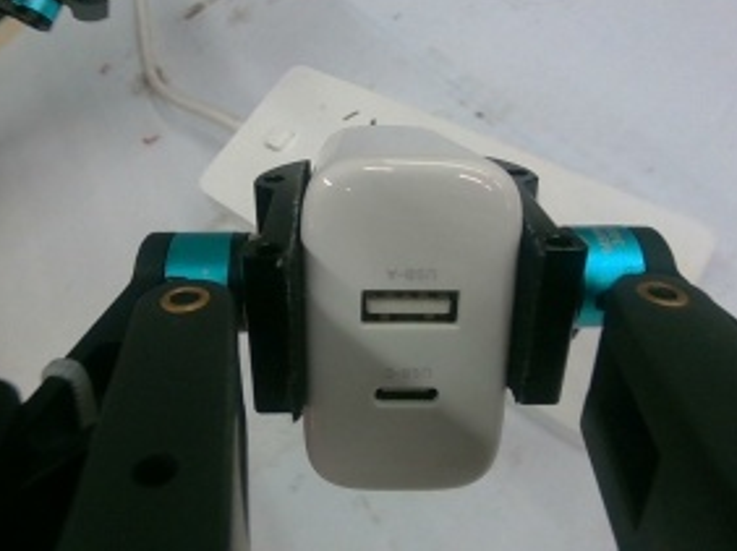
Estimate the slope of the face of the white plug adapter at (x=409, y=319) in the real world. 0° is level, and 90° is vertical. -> 47 degrees
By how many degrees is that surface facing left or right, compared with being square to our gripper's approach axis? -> left by 1 degree
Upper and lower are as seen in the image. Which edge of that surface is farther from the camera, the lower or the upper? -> the lower edge
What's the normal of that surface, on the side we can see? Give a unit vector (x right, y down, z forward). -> x=0.03, y=0.33, z=-0.94
